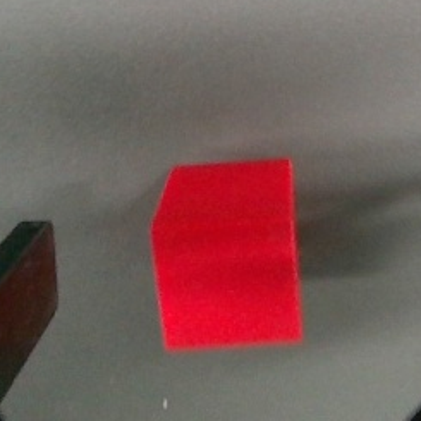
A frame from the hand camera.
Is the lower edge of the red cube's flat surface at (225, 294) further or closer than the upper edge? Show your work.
Normal (right, down, forward): x=-0.07, y=0.52, z=-0.85
Result: further
